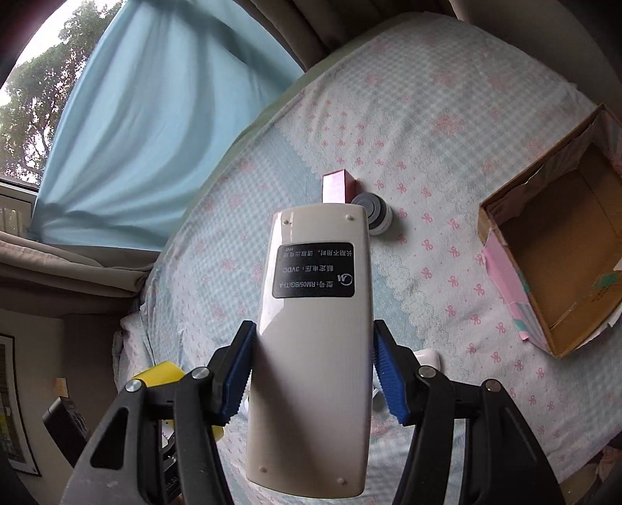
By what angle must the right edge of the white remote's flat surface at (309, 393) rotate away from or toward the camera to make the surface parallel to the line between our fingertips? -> Turn it 6 deg away from the camera
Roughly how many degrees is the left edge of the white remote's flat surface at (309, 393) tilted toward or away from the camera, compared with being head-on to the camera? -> 7 deg away
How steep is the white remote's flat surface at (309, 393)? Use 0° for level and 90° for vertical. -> 33 deg
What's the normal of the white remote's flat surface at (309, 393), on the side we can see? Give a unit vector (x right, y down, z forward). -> [-0.11, -0.52, -0.85]
